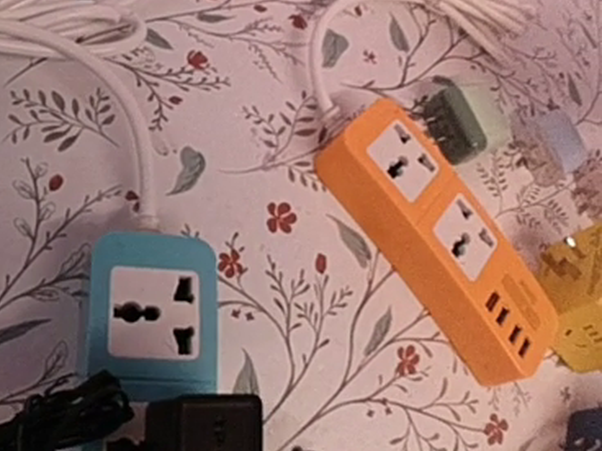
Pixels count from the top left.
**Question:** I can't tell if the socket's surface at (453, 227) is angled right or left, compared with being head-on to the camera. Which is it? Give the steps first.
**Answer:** Normal (right, down, forward): (0.44, -0.35, -0.83)
Result: right

